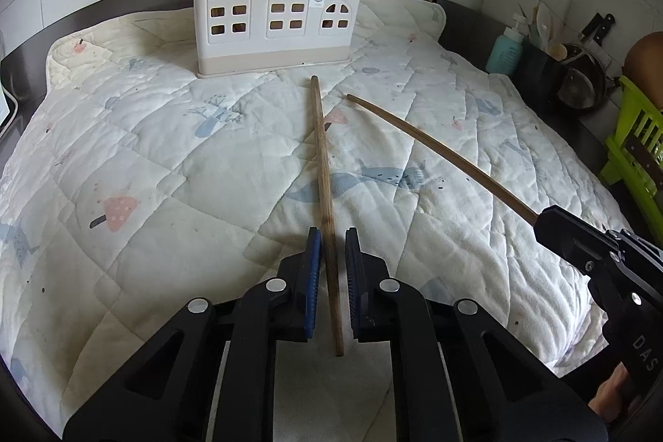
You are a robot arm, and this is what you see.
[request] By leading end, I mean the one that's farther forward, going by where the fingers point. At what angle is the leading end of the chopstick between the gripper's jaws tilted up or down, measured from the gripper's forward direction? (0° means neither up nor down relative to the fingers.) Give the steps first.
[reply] Ends: upper (x=315, y=75); lower (x=340, y=355)
Axis, lower to upper (right, down, forward): [-0.08, -0.85, 0.52]
Fingers: [0.00, -0.45, 0.89]
Result: up by 32°
